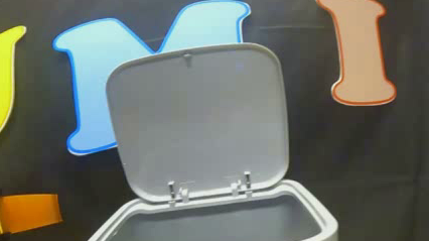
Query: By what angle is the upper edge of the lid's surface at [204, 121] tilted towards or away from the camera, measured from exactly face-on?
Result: Towards the camera by 6 deg
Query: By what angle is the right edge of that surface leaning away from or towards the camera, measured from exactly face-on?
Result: Towards the camera by 7 deg
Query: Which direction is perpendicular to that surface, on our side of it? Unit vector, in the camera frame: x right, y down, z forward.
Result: x=-0.09, y=0.10, z=-0.99
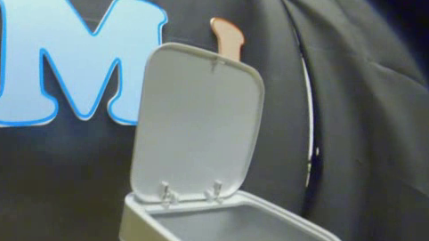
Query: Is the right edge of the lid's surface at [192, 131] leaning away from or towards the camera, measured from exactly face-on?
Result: Away from the camera
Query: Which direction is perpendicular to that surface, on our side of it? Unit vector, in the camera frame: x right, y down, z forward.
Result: x=0.71, y=0.12, z=-0.69
